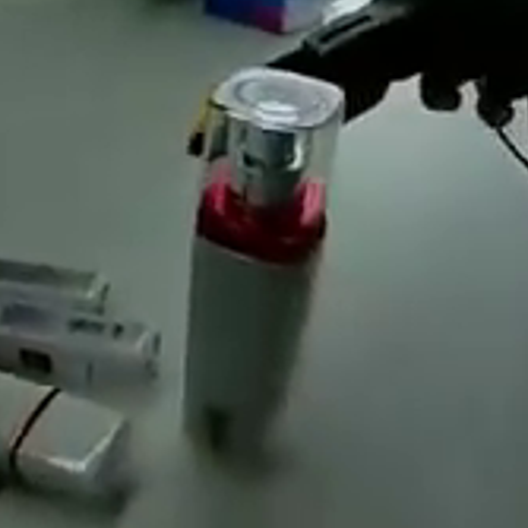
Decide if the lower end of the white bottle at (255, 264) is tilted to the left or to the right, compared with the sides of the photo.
left
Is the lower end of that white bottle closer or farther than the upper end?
farther
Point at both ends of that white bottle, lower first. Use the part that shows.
(222, 455) and (281, 69)
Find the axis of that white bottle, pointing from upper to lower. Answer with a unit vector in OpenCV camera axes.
[-0.12, 0.85, 0.51]
